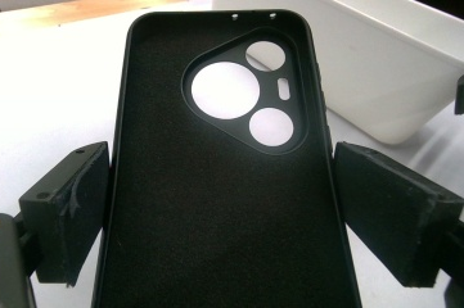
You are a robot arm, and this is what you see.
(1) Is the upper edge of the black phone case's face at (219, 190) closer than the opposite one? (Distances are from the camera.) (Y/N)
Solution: N
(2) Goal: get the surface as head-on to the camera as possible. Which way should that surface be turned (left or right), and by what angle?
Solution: turn it left by 4 deg
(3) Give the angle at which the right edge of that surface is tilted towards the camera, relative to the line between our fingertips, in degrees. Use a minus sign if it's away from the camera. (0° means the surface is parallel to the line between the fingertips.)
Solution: 1
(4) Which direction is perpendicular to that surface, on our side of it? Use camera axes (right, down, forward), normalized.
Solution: [0.11, -0.36, -0.93]
